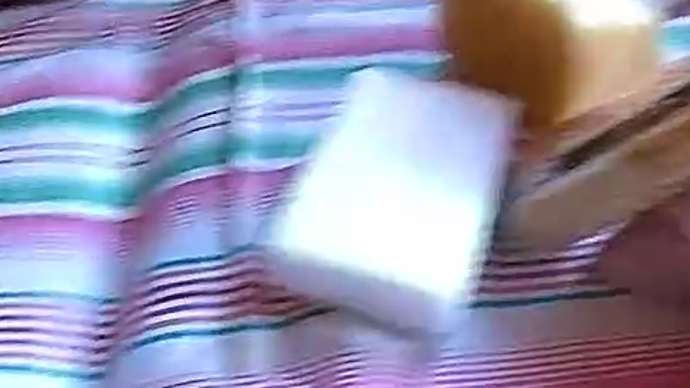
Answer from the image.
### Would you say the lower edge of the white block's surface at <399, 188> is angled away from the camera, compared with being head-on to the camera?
No.

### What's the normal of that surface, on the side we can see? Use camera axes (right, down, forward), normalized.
x=0.02, y=-0.72, z=-0.69

